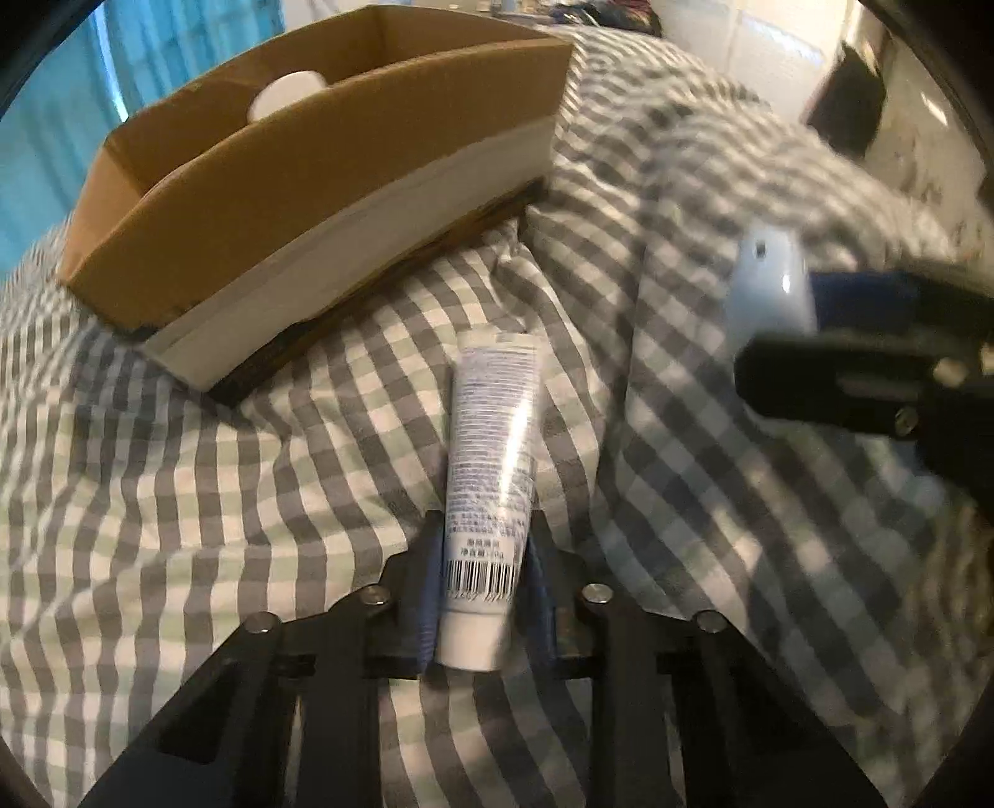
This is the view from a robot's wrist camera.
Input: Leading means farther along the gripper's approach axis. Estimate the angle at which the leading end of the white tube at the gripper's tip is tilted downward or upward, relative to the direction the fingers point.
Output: 49° upward
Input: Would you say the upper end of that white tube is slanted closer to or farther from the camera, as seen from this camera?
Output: farther from the camera
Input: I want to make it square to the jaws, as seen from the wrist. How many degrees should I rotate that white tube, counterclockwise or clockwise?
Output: turn it 8° counterclockwise
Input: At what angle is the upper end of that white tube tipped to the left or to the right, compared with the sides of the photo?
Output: 6° to the right
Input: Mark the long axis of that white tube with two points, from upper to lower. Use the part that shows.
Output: column 505, row 332 and column 471, row 670
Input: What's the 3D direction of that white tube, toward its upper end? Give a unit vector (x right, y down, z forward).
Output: (0.08, -0.87, 0.49)
